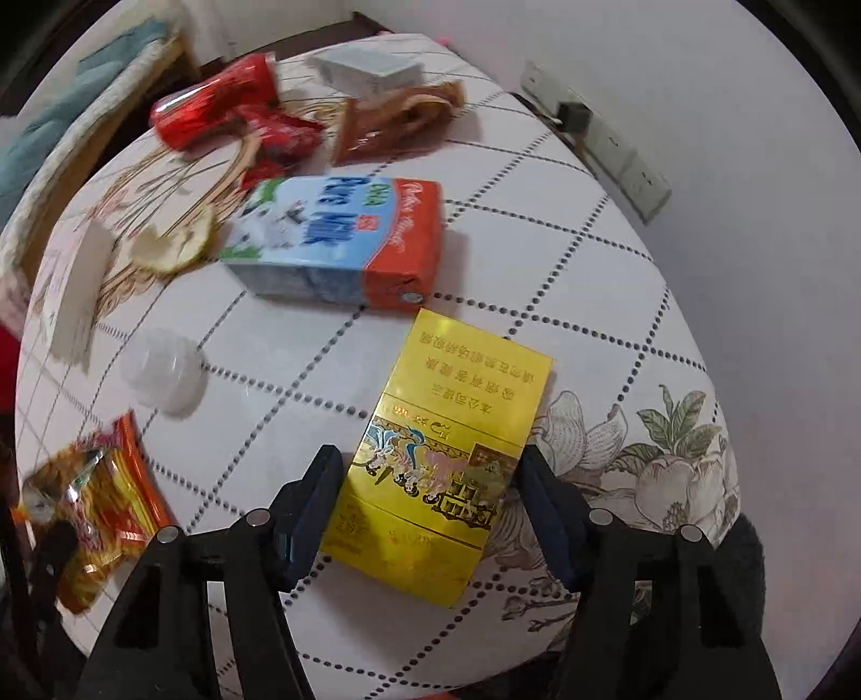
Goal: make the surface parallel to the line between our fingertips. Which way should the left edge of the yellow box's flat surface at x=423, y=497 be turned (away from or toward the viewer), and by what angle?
Turn it toward the viewer by 2 deg
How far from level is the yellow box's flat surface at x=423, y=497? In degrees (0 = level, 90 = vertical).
2 deg
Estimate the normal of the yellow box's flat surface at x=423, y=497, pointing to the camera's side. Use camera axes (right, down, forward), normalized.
[-0.01, -0.30, -0.95]
